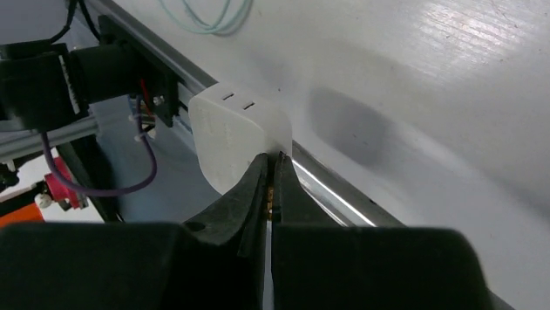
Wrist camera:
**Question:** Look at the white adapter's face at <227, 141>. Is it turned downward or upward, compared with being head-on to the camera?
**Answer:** Down

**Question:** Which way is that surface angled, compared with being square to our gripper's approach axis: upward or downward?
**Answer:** Up

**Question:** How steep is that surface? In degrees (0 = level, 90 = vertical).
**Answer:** 10°

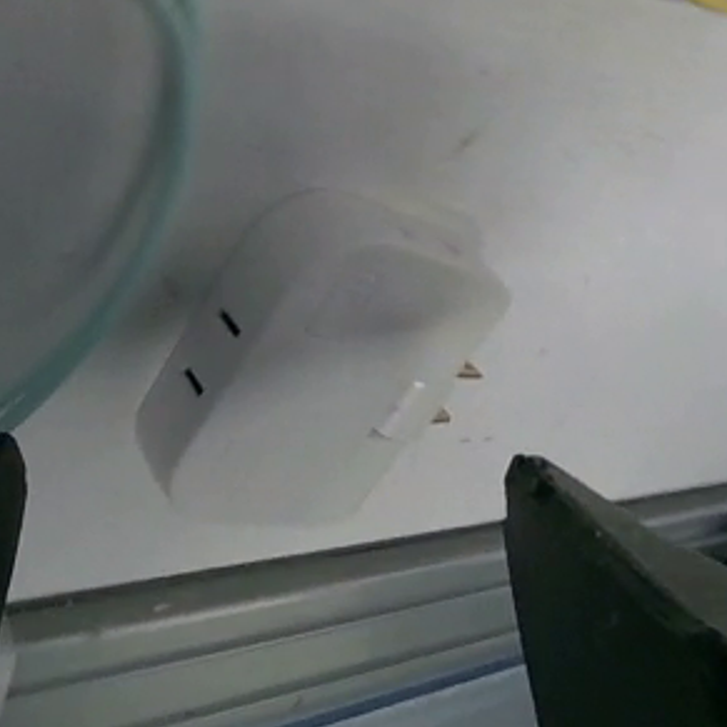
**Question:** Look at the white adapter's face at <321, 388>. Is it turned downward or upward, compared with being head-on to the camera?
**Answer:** Down

